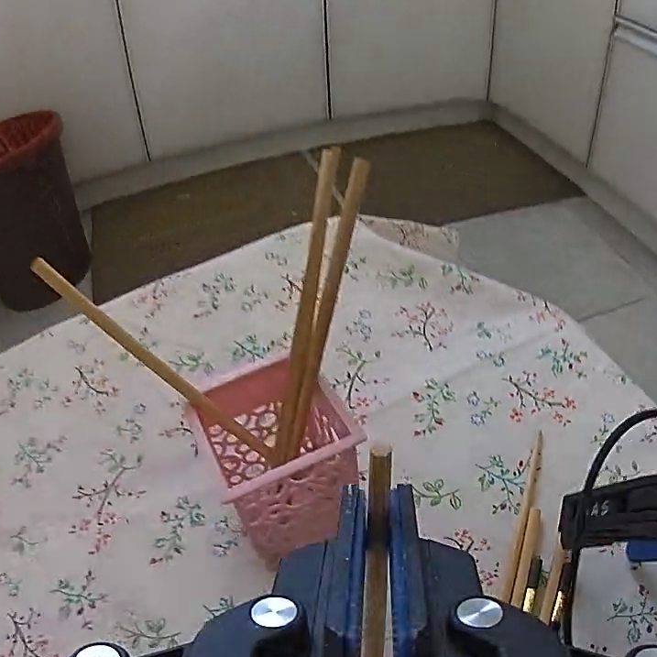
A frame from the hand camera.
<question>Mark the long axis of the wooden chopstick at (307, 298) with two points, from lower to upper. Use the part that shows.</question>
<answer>(284, 449) and (334, 147)</answer>
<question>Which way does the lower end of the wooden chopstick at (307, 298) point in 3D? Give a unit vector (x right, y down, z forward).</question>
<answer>[-0.16, 0.98, 0.07]</answer>
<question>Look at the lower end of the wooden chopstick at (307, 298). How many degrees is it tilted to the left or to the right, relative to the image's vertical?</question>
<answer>Left by 9 degrees</answer>
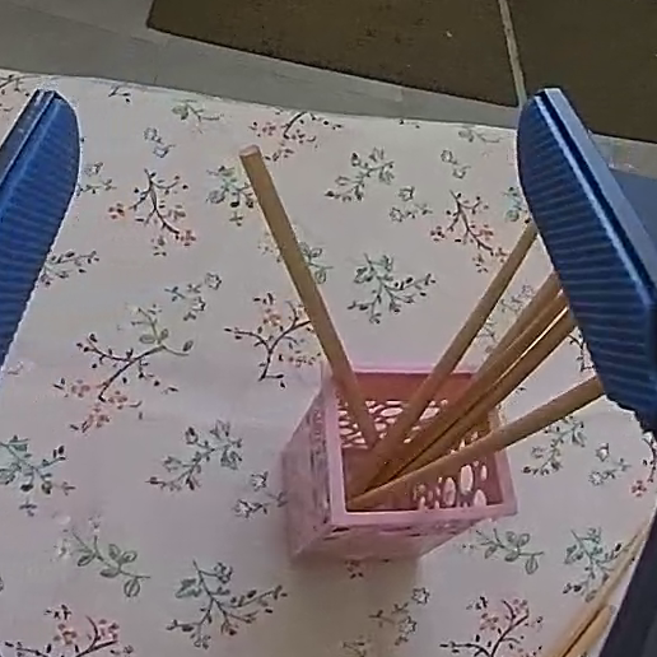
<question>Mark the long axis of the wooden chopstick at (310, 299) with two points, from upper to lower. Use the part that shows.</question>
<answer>(247, 148) and (377, 447)</answer>
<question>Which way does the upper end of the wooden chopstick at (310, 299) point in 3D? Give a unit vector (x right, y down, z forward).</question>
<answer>[-0.31, -0.76, -0.57]</answer>
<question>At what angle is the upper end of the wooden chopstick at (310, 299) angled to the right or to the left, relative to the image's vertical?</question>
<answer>Left by 23 degrees</answer>
